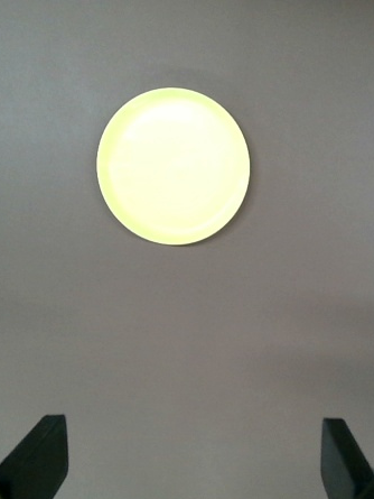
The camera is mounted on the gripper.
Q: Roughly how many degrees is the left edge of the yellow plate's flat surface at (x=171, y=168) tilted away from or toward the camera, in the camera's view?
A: Away by 9°.
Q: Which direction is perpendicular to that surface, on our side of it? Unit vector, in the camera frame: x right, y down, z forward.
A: x=-0.12, y=0.14, z=-0.98
